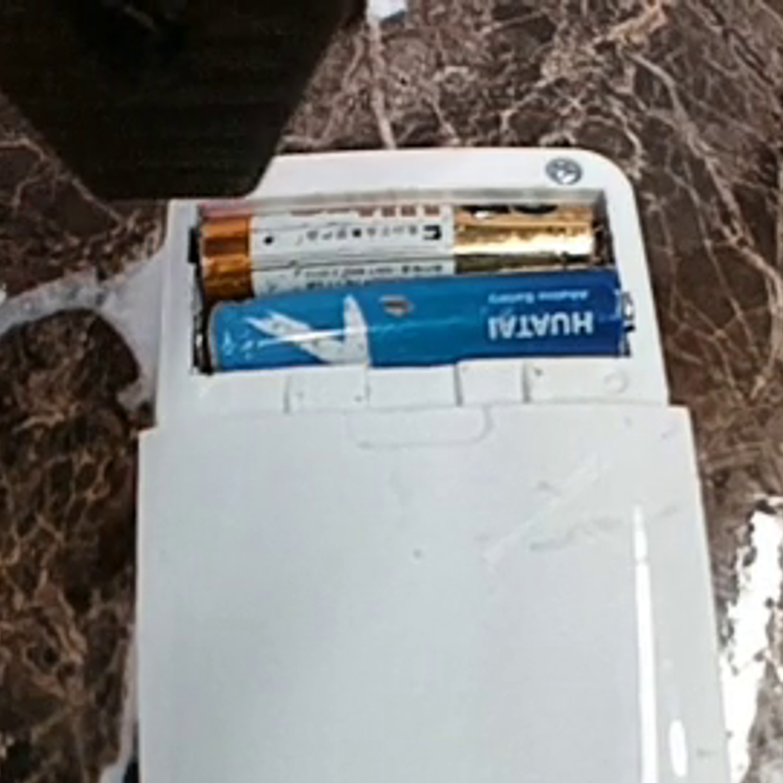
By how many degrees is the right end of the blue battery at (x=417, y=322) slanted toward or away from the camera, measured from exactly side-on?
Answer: 1 deg away from the camera.
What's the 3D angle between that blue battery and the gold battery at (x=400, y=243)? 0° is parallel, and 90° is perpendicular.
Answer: 2 deg.
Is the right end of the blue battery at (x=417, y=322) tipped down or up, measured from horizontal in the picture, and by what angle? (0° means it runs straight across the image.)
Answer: 5 deg up.
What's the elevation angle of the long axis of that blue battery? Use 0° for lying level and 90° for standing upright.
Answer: 2 deg.
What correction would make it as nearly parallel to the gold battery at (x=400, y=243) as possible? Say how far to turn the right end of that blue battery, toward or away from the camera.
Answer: Turn it 2 deg away from the camera.
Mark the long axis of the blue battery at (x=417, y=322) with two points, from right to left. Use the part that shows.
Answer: (x=627, y=311) and (x=208, y=345)
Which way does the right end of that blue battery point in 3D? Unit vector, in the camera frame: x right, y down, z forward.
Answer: x=1.00, y=-0.09, z=-0.01
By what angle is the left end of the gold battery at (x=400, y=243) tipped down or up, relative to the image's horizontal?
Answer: 4 deg down.
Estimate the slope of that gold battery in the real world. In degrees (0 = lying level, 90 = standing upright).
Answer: 0 deg.
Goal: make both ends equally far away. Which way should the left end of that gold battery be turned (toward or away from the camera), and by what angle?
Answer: Turn it 3 deg away from the camera.
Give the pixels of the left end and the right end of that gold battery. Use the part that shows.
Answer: (x=199, y=262) and (x=602, y=236)
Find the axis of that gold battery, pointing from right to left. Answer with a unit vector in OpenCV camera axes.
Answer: x=-1.00, y=0.08, z=-0.03
